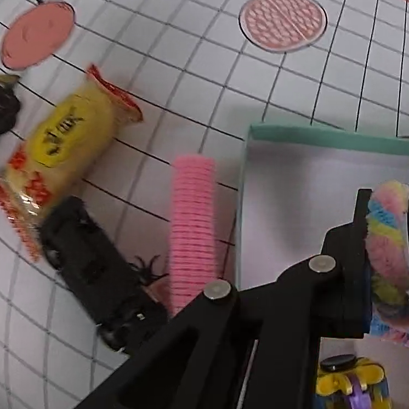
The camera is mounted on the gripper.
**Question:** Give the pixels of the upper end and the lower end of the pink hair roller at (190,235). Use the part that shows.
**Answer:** (197,154) and (191,316)

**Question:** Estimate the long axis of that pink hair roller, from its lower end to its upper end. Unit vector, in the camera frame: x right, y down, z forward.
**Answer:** (0.09, -0.96, 0.27)

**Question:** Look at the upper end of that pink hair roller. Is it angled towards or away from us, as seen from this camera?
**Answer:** away from us

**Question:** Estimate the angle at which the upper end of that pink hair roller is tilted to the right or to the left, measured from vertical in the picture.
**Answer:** to the right by 2 degrees

